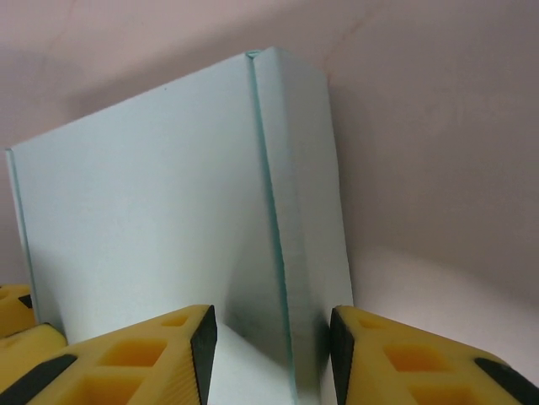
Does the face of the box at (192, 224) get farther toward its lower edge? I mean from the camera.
yes

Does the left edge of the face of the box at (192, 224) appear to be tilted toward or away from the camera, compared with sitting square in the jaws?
away from the camera

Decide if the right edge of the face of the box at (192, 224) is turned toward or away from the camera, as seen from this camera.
toward the camera

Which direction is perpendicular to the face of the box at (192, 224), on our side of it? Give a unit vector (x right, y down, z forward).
[-0.50, 0.10, -0.86]

